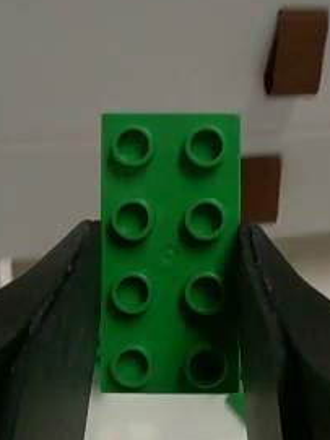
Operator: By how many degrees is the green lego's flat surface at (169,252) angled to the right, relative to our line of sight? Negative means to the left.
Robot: -1
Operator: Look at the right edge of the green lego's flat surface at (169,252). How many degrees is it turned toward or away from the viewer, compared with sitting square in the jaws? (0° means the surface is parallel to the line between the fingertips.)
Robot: 2° away.
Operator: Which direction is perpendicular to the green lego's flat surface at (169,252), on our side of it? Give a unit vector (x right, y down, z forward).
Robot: [-0.02, -0.02, -1.00]
